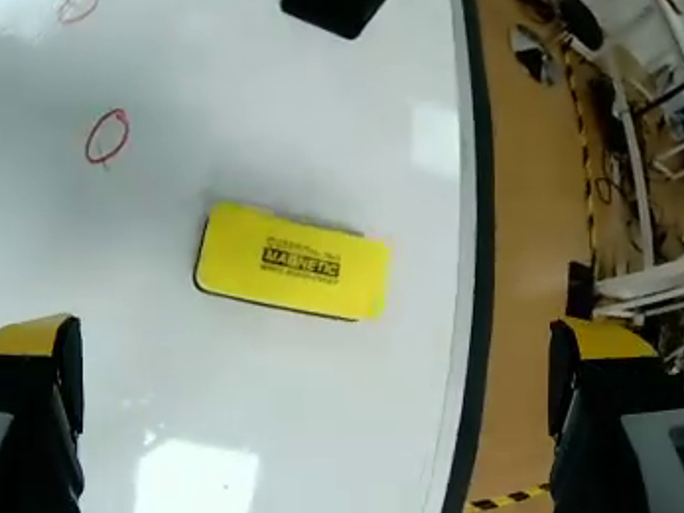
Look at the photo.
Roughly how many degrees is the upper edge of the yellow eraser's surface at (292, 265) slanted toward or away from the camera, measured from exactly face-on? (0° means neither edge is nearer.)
Away by 6°
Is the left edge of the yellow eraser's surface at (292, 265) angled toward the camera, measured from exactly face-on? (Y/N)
Y
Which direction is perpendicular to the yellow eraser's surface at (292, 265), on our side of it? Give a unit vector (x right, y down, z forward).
[0.40, -0.13, -0.91]
